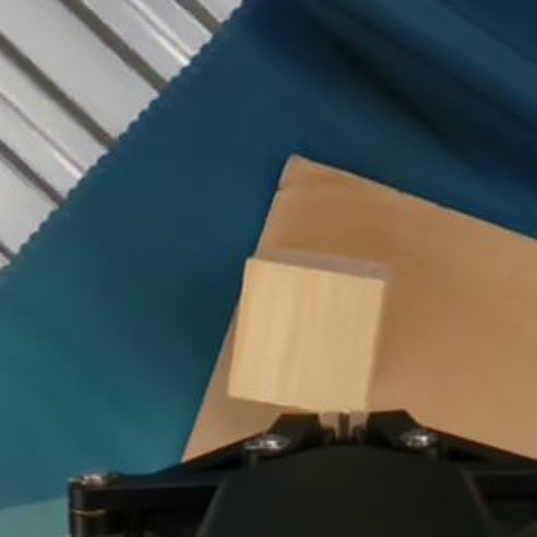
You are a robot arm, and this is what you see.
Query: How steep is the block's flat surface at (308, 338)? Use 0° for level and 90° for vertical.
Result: 1 degree
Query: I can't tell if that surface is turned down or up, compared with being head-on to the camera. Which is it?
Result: Down
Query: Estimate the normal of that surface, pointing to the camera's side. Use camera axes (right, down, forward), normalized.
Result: x=-0.17, y=0.12, z=-0.98
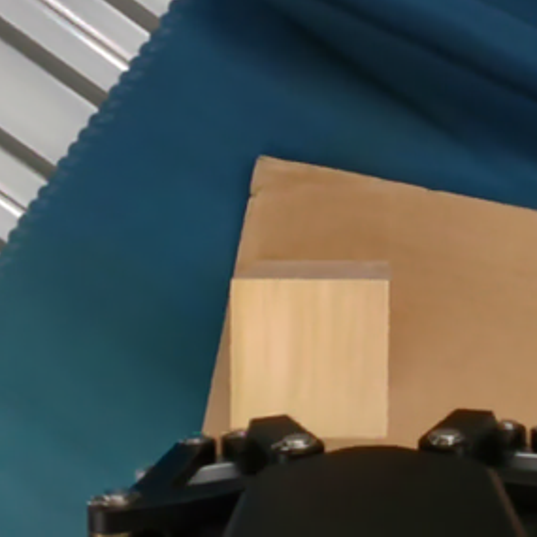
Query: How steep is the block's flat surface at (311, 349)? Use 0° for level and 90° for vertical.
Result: 1 degree
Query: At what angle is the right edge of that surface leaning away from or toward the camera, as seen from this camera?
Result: 2 degrees toward
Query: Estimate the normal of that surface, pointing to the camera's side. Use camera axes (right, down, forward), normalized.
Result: x=-0.09, y=0.14, z=-0.99
